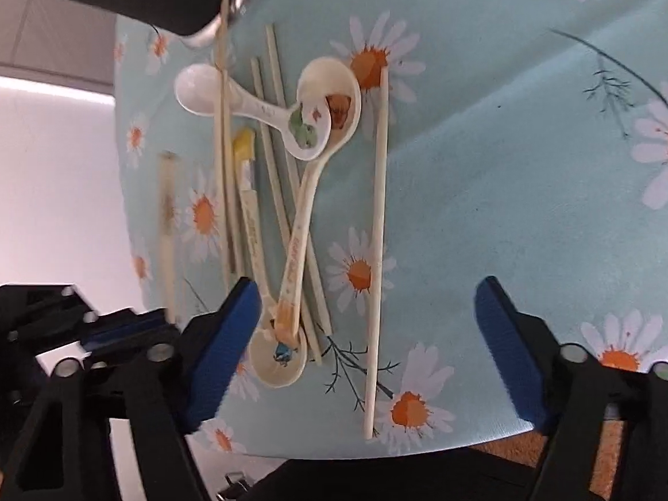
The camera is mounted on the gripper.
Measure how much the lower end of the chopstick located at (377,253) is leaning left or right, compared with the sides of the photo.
2 deg left

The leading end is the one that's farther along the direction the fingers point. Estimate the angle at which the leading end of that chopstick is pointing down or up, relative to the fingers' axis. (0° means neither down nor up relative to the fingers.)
74 deg up

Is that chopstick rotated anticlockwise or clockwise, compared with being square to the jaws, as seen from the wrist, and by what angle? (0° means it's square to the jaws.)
2 deg clockwise

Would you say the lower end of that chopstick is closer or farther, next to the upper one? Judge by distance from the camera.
farther

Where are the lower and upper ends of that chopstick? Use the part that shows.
(367,439) and (383,66)

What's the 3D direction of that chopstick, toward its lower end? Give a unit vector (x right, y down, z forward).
[-0.03, 0.99, 0.14]

